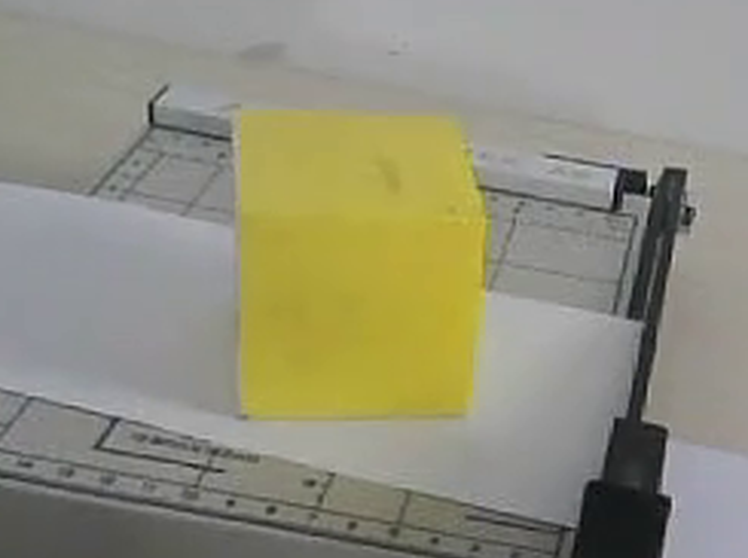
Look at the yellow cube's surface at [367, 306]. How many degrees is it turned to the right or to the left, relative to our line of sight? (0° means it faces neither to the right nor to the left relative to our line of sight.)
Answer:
right by 7°
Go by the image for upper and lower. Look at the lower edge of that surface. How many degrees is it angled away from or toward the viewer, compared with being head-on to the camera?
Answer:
away by 29°
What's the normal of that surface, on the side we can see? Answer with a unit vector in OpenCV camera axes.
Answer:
[0.11, 0.47, -0.88]
